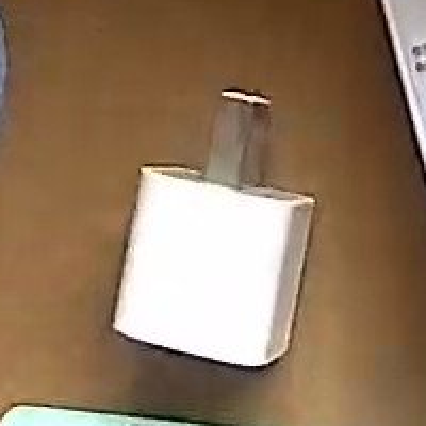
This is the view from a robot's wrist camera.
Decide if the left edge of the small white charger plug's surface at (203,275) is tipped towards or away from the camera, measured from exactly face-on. Away
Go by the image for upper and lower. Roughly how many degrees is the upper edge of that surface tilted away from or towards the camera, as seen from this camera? Towards by 4 deg
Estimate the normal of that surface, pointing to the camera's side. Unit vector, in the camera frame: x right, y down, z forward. x=-0.26, y=0.02, z=-0.97
